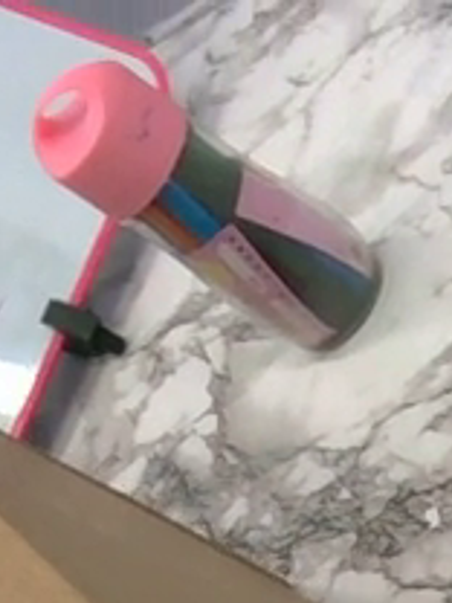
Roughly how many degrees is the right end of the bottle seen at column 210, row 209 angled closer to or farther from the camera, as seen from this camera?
farther by 24°
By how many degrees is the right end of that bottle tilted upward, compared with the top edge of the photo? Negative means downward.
-36
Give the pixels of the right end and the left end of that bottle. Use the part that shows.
column 363, row 321 and column 47, row 92
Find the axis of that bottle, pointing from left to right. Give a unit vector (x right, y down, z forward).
[0.75, 0.49, 0.44]
